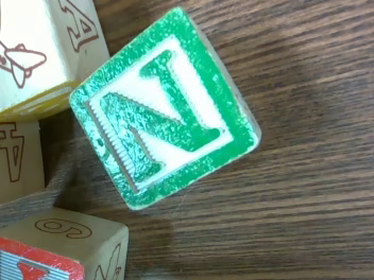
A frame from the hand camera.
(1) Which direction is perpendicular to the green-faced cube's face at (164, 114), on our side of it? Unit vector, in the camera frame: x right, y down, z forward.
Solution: (-0.23, 0.08, -0.97)
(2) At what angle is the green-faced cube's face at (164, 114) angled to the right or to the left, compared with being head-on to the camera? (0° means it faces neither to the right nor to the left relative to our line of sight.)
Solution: left by 17°
